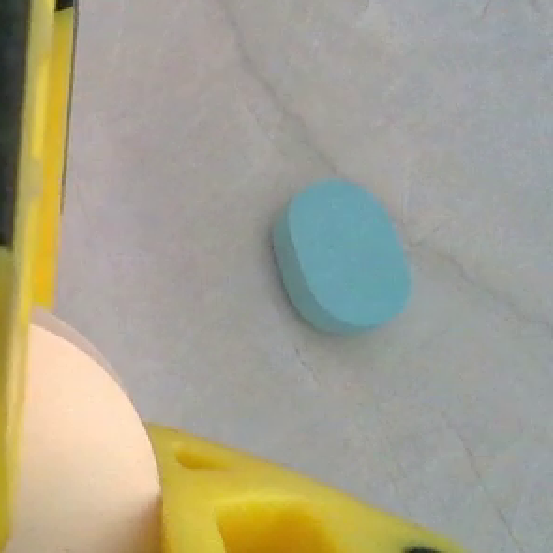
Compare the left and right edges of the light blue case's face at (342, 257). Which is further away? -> Right.
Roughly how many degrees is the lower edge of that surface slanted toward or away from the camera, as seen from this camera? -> 20° toward.
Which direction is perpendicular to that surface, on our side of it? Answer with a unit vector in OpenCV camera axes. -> (0.33, -0.30, -0.90)
